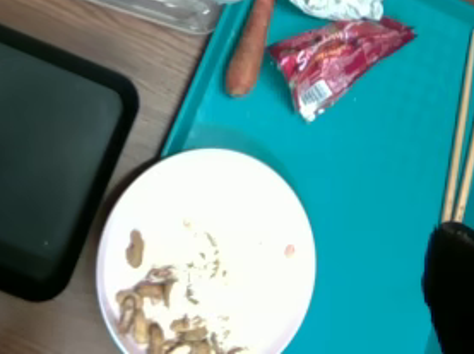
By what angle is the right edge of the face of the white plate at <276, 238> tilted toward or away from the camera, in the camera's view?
24° away

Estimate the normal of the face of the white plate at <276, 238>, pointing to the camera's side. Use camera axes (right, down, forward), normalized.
[0.35, 0.02, -0.94]

